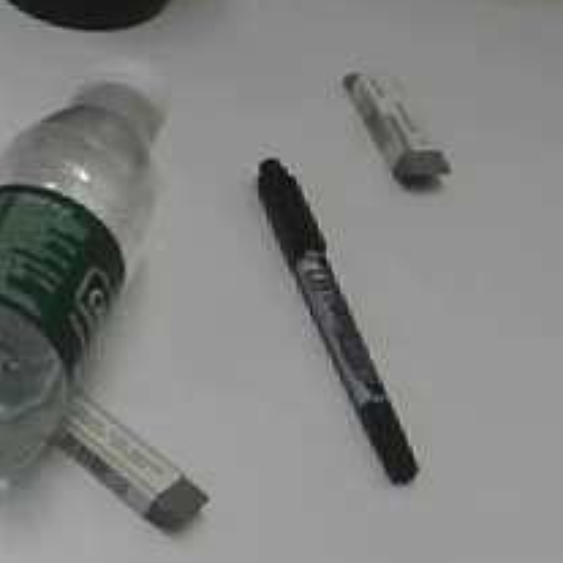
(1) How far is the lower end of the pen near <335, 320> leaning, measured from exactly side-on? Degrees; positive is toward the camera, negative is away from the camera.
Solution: 34
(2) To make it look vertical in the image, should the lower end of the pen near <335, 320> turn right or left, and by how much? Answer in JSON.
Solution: {"turn": "left", "degrees": 24}
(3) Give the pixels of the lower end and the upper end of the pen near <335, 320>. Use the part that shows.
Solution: <406, 482> and <265, 160>
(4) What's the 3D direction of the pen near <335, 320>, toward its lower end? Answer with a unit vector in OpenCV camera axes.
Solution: x=0.31, y=0.75, z=-0.59
